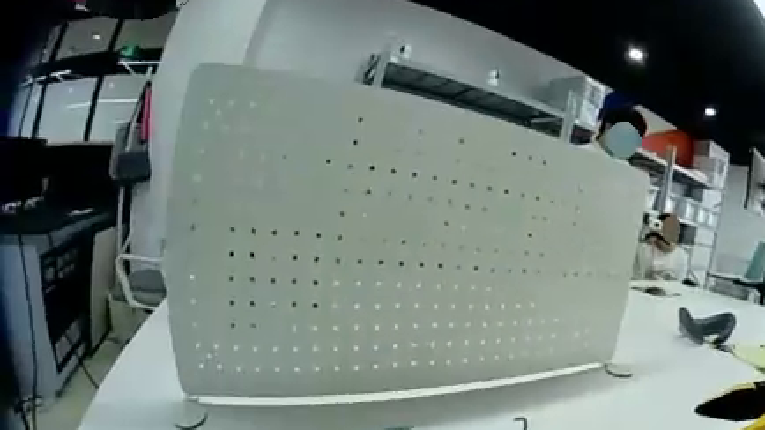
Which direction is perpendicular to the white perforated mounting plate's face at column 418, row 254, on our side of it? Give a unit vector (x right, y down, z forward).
x=0.22, y=0.10, z=-0.97

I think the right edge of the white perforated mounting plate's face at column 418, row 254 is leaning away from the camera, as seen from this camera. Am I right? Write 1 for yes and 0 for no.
1

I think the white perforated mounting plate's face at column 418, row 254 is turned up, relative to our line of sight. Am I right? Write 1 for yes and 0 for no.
0

